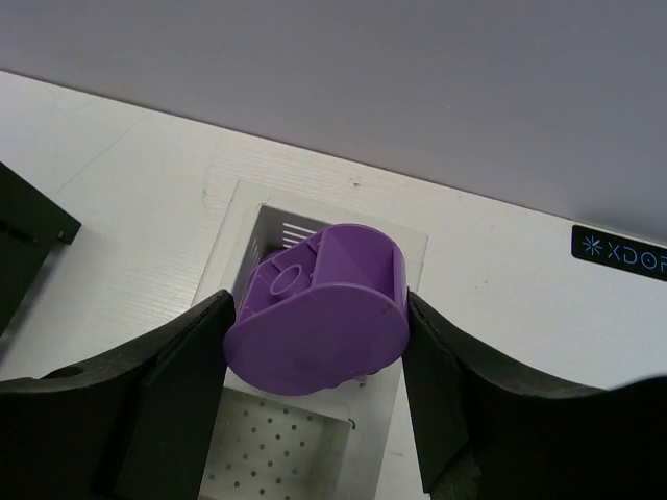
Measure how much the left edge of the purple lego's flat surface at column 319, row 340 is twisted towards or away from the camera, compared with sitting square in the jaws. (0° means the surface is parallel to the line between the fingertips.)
away by 5 degrees
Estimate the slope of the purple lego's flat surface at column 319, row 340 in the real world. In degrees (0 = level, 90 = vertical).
55 degrees
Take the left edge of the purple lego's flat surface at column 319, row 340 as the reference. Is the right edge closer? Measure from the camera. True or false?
true
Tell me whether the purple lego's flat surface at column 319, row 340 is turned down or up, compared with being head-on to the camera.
down
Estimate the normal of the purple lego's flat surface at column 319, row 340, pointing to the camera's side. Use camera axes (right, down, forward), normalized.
(-0.09, 0.57, -0.81)
